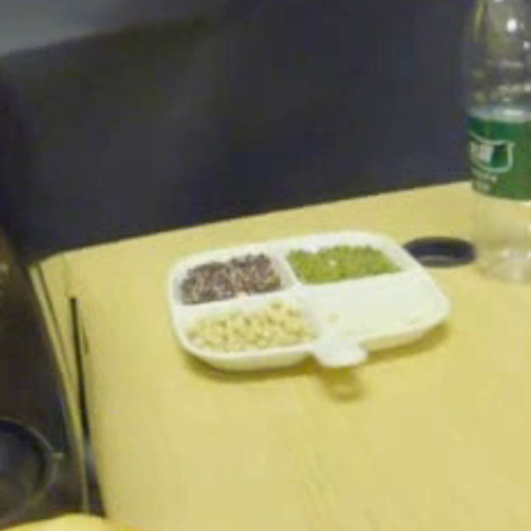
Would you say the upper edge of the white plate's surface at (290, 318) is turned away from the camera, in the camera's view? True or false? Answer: true
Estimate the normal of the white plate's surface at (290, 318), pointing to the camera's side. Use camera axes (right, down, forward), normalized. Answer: (-0.14, -0.90, -0.41)
